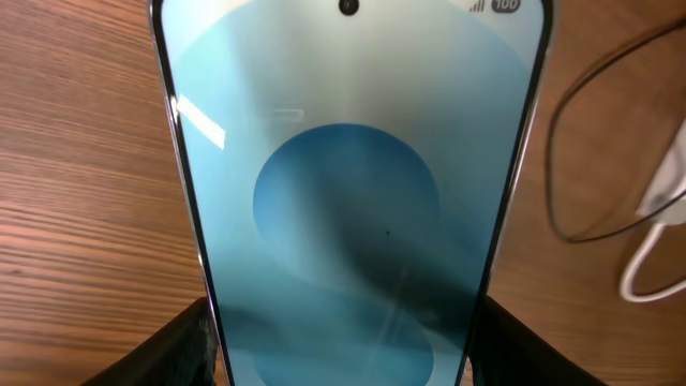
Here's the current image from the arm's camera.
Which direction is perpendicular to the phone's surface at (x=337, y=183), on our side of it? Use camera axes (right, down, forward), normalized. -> [0.03, 0.40, -0.92]
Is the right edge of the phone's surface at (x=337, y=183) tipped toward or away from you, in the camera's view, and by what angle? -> 1° away.
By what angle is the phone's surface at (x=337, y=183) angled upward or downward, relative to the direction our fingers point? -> 2° up.
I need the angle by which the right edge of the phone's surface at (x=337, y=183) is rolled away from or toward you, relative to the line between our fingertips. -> 2° away.
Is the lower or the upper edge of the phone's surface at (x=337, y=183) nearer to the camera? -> Upper.
